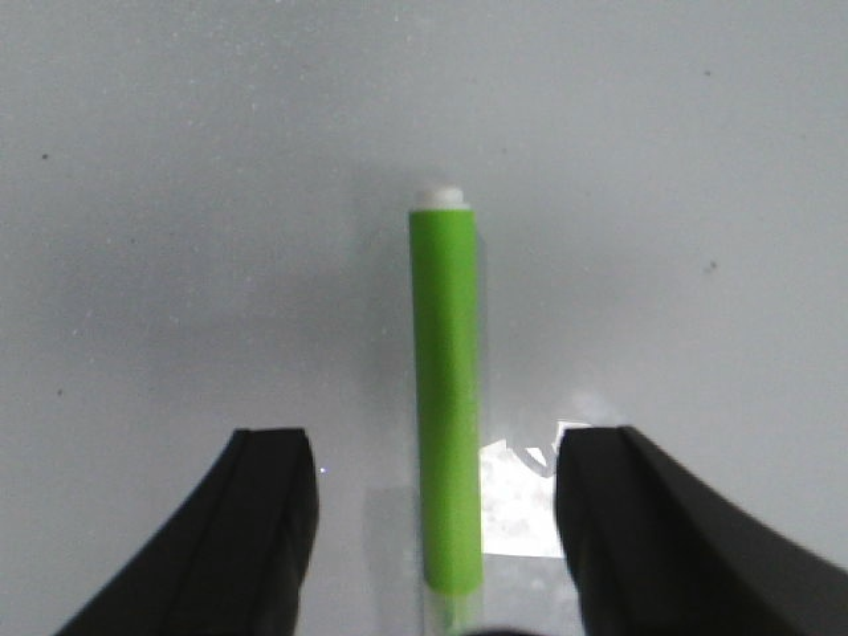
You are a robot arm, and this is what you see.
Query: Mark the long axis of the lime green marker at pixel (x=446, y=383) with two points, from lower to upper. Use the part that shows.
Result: (x=452, y=598) and (x=441, y=187)
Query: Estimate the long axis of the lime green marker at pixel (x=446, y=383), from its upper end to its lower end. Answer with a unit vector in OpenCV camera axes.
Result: x=0.03, y=0.98, z=0.18
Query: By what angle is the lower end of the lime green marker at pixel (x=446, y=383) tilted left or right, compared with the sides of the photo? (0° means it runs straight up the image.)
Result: Right by 2 degrees.
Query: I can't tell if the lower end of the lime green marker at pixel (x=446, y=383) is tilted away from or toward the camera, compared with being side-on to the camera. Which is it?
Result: Away.
